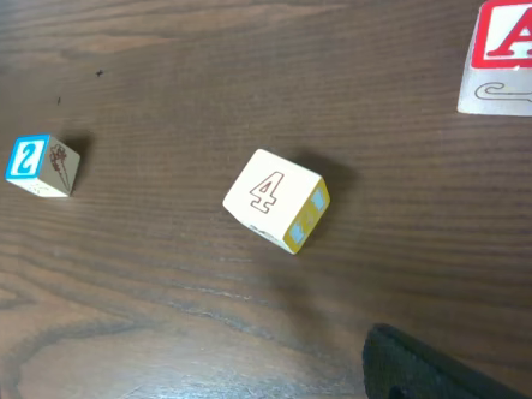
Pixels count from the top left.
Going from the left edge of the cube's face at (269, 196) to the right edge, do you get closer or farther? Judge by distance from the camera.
Closer.

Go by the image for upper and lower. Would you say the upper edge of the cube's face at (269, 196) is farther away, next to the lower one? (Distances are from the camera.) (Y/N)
Y

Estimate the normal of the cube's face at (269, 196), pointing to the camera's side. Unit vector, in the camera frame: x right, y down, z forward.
[-0.23, -0.30, -0.93]

